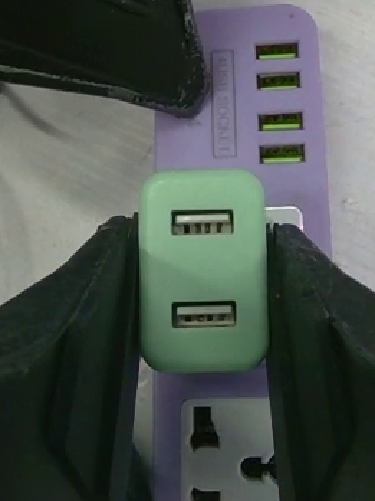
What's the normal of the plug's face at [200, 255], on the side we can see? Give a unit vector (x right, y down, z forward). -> [-0.04, -0.06, -1.00]
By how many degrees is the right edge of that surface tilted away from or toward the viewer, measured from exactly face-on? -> 1° toward the viewer
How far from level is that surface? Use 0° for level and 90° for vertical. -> 7°
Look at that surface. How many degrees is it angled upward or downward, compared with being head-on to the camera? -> 3° upward
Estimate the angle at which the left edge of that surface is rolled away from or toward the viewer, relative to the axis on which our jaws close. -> 0°
